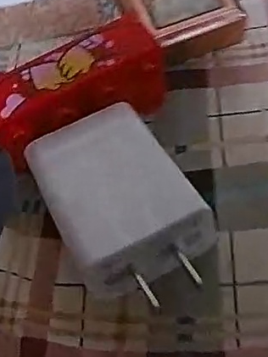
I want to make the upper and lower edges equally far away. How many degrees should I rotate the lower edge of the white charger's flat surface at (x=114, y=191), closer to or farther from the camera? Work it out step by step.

Normal (right, down, forward): [-0.16, -0.60, -0.78]
Result: Turn it 36° farther from the camera.

